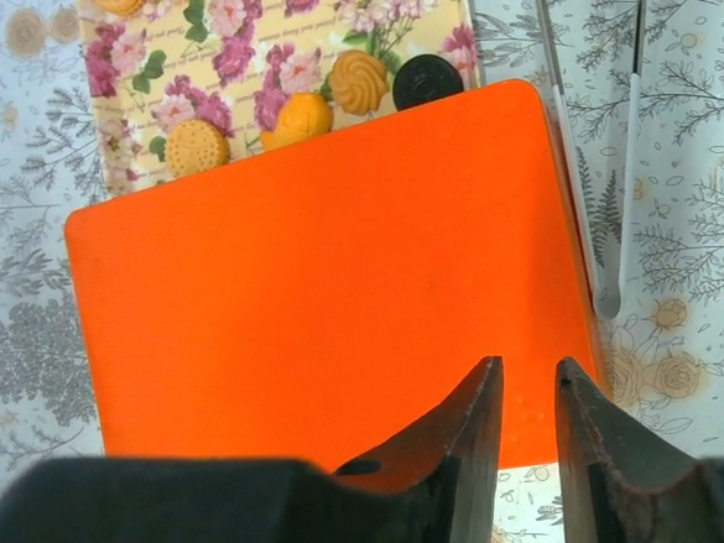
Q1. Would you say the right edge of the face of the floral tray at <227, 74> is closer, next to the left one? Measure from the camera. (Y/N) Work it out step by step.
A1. Normal (right, down, forward): (-0.48, -0.03, -0.88)
Result: Y

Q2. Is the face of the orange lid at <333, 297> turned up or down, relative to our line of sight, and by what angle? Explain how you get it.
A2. Normal (right, down, forward): (-0.49, 0.03, -0.87)
Result: 5° down

